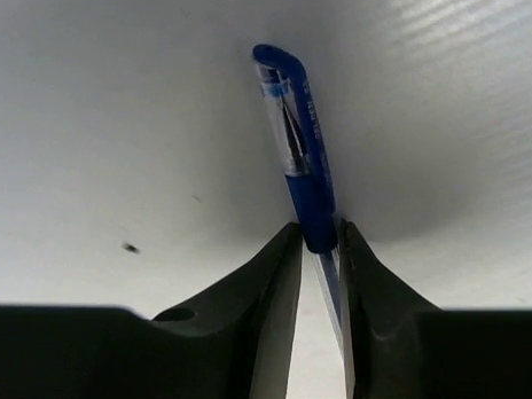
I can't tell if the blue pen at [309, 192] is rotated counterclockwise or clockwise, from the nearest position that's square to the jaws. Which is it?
CCW
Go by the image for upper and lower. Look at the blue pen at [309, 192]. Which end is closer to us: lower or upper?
upper
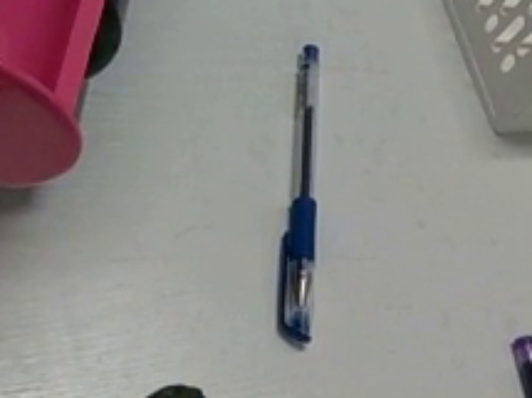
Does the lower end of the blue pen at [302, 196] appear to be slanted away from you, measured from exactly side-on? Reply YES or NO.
NO
